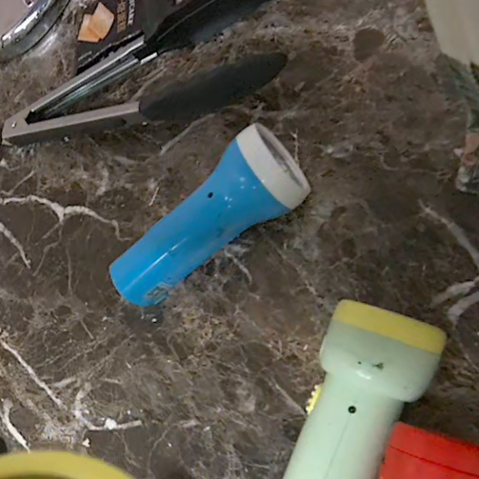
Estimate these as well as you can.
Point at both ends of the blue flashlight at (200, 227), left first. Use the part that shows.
(121, 295) and (288, 151)

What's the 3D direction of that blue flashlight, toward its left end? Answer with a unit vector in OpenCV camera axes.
x=-0.74, y=0.58, z=0.35

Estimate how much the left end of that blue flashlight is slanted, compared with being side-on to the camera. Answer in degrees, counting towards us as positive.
-23

